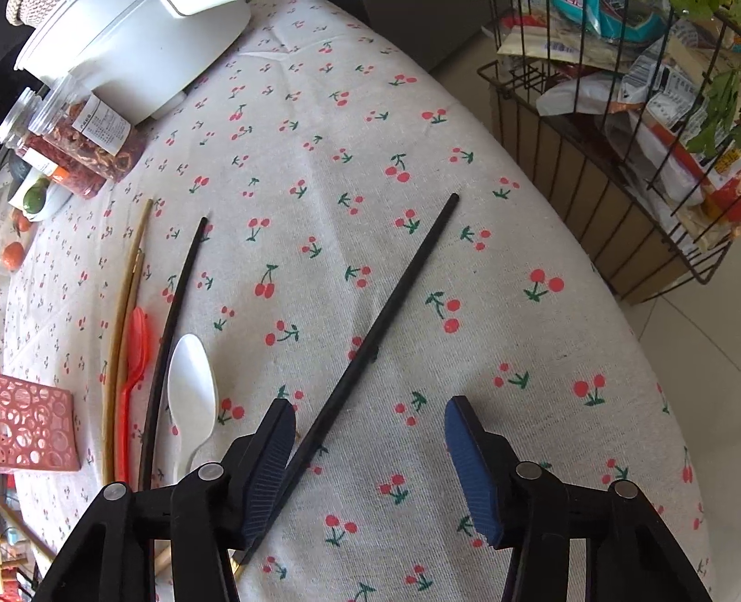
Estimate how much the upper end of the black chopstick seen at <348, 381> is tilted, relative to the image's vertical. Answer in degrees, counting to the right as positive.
30
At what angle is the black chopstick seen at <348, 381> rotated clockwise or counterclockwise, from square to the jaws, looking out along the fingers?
31° clockwise
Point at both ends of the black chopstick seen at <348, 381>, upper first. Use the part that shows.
<455, 193> and <240, 564>
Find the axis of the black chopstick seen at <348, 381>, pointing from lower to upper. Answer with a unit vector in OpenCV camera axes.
x=0.50, y=-0.86, z=0.12
